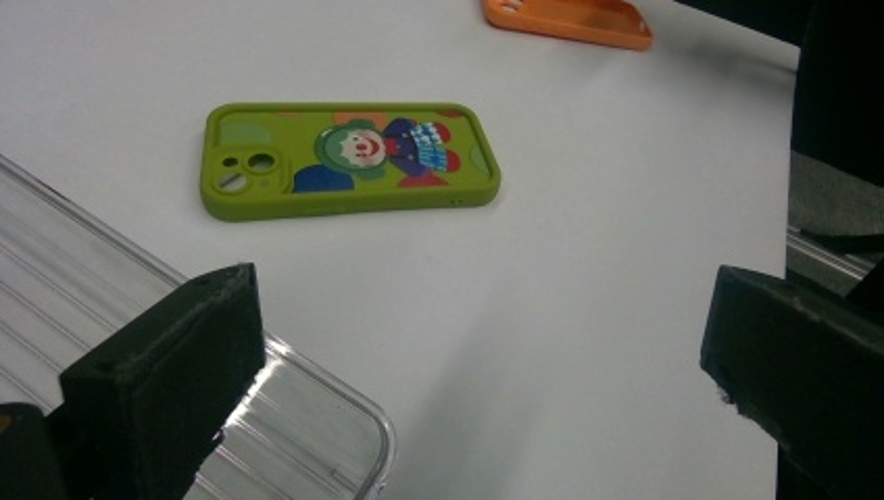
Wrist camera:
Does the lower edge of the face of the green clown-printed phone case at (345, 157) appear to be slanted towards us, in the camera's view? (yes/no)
yes
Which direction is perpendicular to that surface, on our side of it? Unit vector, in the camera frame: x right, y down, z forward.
x=0.17, y=-0.61, z=-0.77
